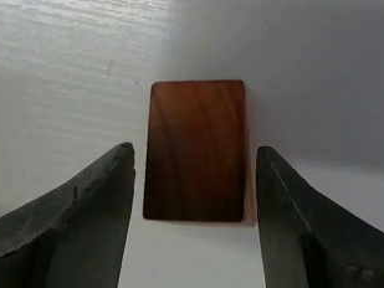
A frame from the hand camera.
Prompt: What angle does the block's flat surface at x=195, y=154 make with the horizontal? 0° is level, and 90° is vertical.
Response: 38 degrees

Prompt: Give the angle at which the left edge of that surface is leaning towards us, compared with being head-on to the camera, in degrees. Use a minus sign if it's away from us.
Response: -8

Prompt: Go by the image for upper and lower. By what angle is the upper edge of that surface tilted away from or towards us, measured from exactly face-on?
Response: away from us by 2 degrees

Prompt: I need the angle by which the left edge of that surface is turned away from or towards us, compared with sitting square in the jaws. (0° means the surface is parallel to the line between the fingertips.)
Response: away from us by 5 degrees

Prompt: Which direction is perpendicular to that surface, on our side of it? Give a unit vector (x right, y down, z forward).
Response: x=-0.15, y=-0.06, z=-0.99

